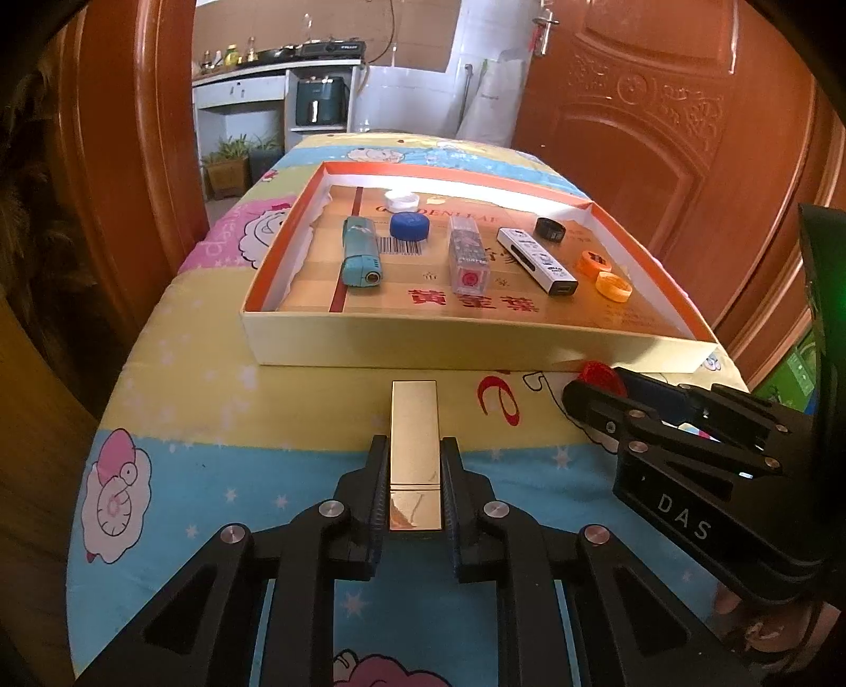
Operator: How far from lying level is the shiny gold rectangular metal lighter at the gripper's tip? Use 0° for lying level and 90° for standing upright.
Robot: 2°
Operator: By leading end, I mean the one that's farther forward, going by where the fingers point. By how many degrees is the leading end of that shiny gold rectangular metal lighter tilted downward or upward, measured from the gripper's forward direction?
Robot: 37° up
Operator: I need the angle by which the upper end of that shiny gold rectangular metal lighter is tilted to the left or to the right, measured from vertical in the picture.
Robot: 2° left
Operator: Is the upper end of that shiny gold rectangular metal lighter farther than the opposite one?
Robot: Yep
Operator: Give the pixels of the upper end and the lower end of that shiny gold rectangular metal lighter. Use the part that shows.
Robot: x=413, y=381 and x=418, y=531
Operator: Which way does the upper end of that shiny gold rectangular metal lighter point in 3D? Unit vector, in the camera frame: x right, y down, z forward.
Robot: x=-0.04, y=-0.76, z=0.65
